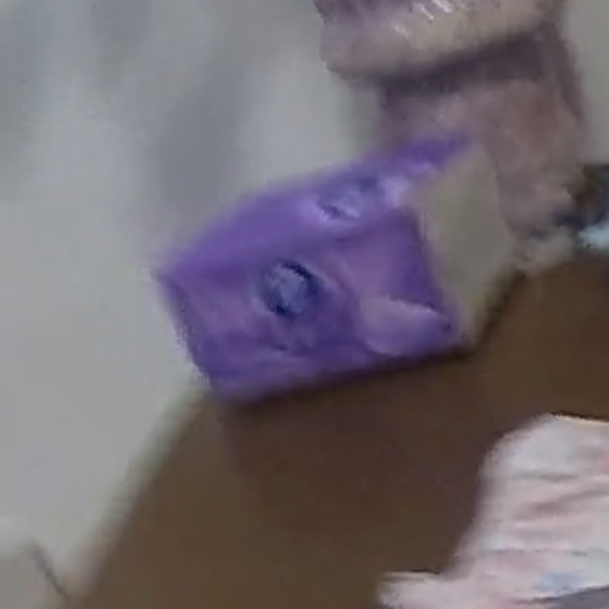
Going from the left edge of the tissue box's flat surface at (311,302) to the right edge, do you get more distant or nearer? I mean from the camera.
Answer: nearer
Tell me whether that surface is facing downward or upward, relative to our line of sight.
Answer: down
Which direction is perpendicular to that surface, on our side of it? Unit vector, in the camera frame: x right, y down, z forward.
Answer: (-0.39, 0.41, -0.83)
